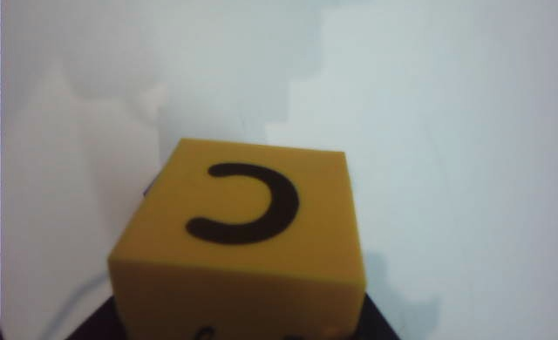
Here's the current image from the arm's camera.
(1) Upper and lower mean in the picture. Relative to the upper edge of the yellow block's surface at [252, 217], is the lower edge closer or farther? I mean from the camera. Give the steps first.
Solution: Normal (right, down, forward): (0.06, -0.83, -0.56)
Result: Closer
